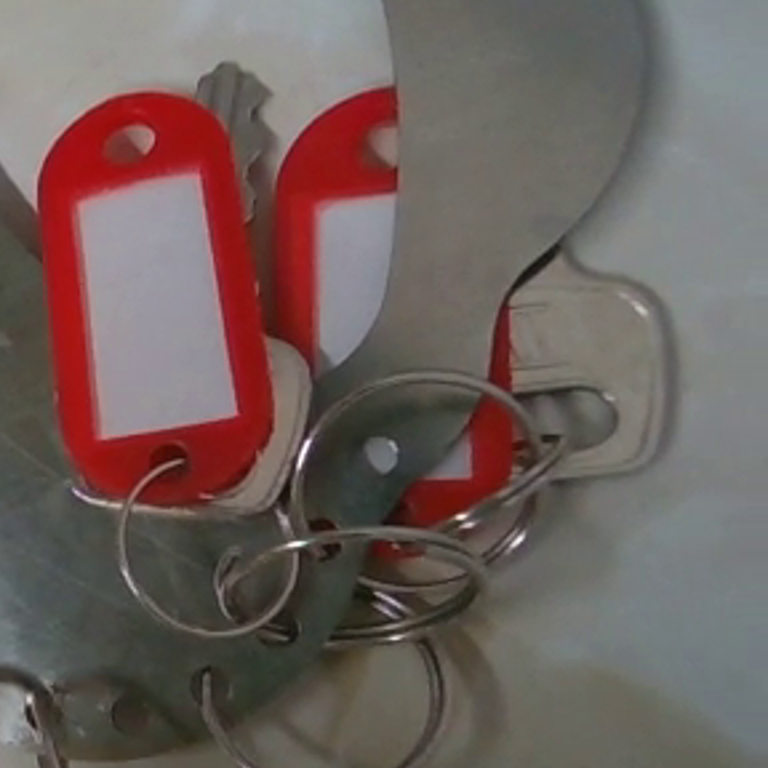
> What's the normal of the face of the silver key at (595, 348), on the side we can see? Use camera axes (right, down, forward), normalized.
(-0.02, -0.20, -0.98)
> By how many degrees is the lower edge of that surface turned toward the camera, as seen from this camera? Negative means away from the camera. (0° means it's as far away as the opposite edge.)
13
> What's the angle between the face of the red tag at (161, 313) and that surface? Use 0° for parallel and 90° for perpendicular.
4°
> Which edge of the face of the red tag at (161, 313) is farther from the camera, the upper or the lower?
upper
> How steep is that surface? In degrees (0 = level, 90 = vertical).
4°
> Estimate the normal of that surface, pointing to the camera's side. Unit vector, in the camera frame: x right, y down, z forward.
(-0.01, -0.27, -0.96)
